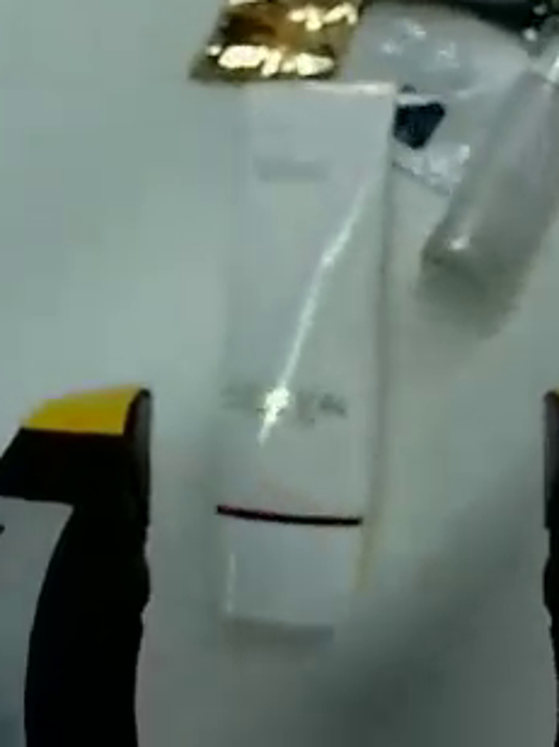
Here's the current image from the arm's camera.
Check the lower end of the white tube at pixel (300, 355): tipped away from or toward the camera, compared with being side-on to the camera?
toward
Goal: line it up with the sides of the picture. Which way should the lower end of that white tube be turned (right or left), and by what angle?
turn it right by 3°
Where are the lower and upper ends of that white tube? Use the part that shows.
(288, 625) and (319, 79)
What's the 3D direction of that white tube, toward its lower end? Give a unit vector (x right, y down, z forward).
(-0.08, 0.96, -0.26)
